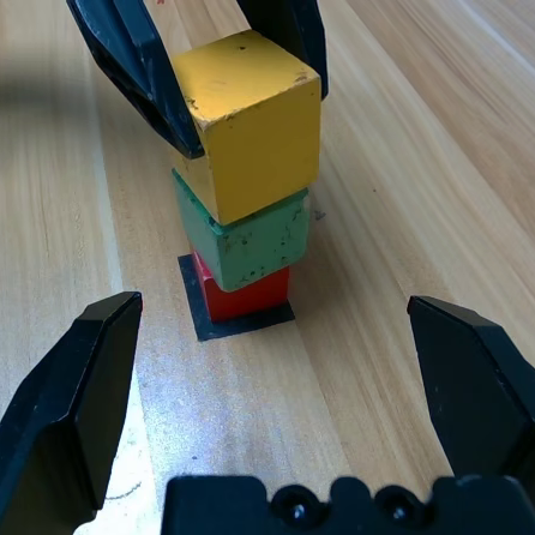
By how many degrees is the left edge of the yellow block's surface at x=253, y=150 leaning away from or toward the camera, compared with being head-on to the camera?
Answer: toward by 31 degrees
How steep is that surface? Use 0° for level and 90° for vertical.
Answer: 77 degrees
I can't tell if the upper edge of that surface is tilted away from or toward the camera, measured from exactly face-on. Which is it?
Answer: toward
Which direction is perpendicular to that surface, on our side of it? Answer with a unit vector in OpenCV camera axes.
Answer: x=0.49, y=0.56, z=-0.67
